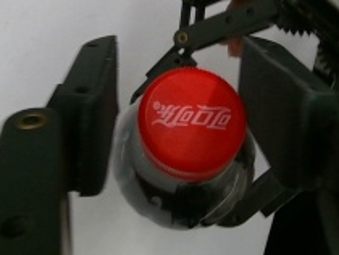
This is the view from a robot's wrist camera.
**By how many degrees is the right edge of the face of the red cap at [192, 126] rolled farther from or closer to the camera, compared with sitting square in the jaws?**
2° farther

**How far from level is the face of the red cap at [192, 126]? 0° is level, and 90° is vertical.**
5°

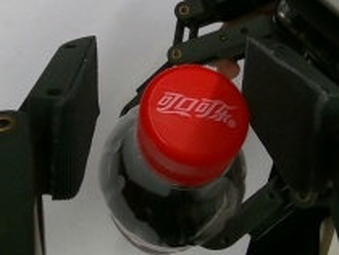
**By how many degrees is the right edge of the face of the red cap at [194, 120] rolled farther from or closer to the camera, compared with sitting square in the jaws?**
7° farther

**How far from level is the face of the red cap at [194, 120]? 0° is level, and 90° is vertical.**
9°

